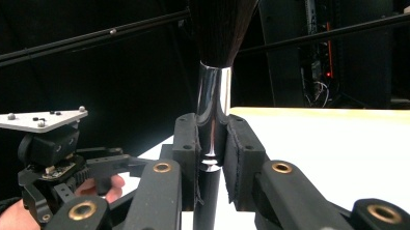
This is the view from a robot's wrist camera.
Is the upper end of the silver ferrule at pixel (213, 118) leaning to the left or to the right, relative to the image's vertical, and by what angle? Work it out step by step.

Ends: upper (214, 63); lower (212, 171)
Result: 1° right.

